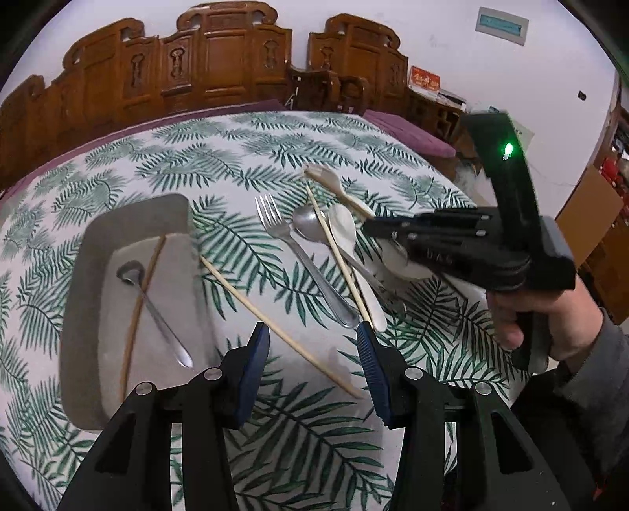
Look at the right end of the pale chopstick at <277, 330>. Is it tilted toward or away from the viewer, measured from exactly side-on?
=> toward the viewer
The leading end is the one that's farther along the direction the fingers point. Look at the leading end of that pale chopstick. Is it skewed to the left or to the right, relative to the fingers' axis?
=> to the left
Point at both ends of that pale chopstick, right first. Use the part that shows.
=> <361, 397> and <199, 256>
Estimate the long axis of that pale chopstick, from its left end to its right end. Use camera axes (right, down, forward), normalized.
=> x=0.77, y=0.55, z=-0.31
